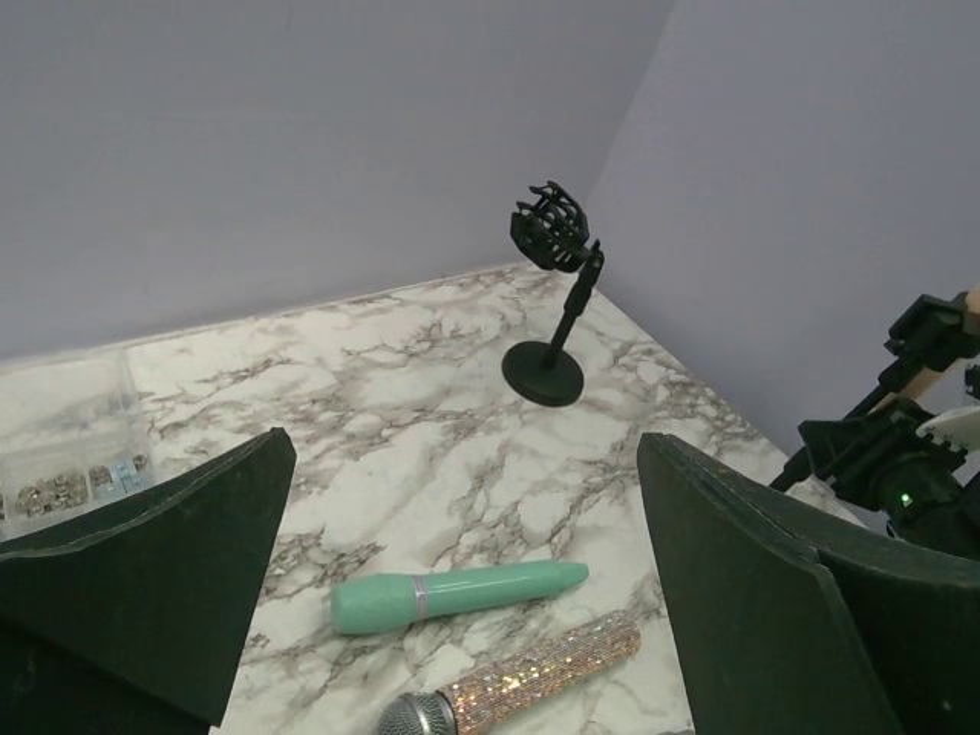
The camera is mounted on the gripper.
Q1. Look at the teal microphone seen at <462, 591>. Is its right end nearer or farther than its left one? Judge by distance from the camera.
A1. Farther

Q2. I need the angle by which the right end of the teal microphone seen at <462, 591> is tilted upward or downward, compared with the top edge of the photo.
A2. 9° upward

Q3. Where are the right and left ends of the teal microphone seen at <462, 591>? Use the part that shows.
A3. <587, 571> and <332, 612>

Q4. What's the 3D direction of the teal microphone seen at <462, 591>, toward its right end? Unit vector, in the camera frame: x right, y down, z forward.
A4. (0.88, 0.03, 0.48)

